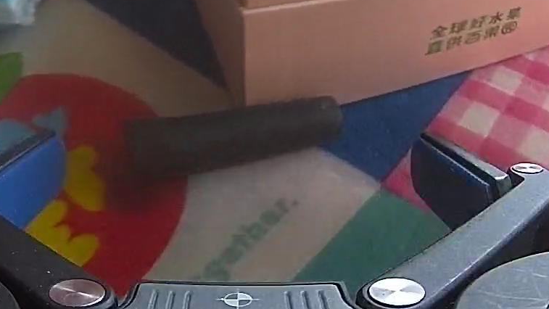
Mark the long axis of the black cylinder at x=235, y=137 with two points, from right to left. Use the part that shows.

x=342, y=116 and x=127, y=154

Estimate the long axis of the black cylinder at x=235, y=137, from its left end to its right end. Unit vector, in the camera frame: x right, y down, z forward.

(0.93, -0.19, 0.32)

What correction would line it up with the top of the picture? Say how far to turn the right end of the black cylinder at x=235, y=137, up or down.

Turn it 10 deg down

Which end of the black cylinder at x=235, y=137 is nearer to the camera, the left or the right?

Left

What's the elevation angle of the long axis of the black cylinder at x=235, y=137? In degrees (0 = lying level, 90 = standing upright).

6 deg

